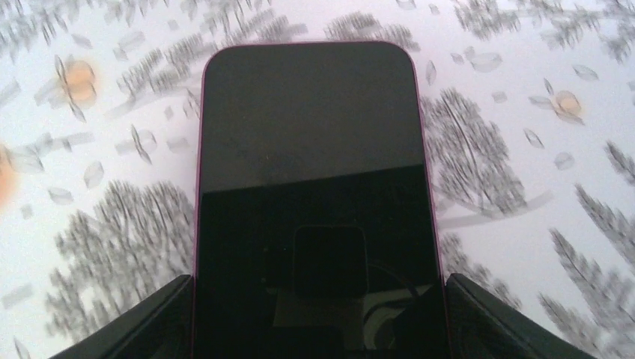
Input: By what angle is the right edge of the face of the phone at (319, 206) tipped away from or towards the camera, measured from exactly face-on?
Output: away by 1°
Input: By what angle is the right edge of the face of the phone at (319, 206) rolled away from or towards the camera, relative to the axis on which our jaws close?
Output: away by 3°
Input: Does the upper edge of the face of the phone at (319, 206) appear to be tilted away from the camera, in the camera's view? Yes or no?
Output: yes
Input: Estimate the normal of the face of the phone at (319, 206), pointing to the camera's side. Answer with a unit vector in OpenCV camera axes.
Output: x=0.01, y=-0.24, z=-0.97
